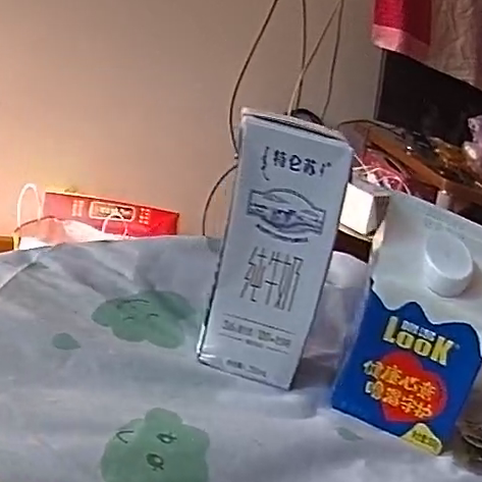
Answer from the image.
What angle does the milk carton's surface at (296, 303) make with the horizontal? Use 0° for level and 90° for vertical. 88°
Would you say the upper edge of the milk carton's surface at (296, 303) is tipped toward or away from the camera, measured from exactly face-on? toward the camera
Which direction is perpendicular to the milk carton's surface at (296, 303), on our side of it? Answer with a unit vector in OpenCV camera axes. [-0.03, 0.31, -0.95]
